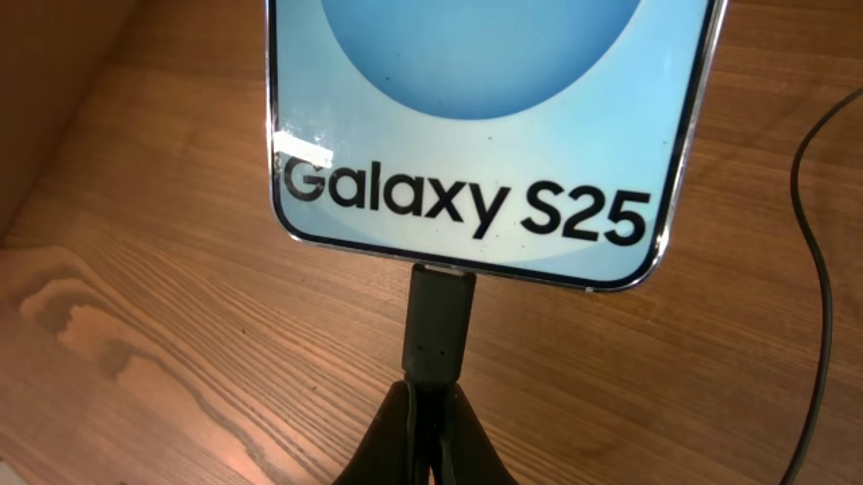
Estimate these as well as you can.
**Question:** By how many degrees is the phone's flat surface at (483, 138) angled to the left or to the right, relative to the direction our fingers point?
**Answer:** To the left by 12 degrees

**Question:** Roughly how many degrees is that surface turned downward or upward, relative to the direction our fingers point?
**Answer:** Upward by 13 degrees

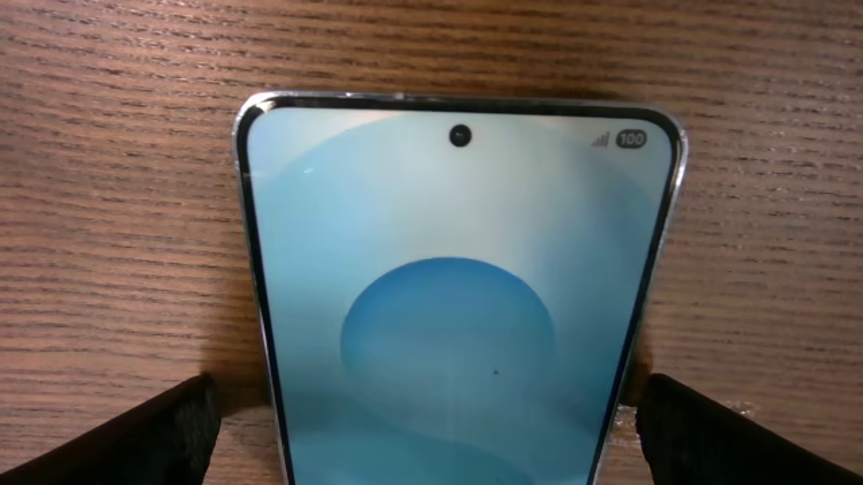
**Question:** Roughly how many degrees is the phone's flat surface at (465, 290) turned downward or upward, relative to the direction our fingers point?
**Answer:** Upward by 3 degrees

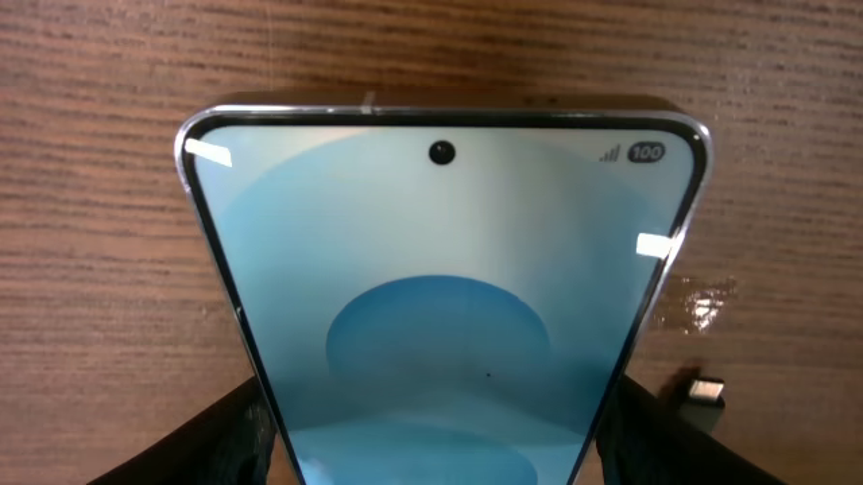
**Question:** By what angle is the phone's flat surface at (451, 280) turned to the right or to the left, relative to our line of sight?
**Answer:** To the right by 3 degrees

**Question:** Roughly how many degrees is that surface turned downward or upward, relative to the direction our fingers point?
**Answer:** Downward by 6 degrees

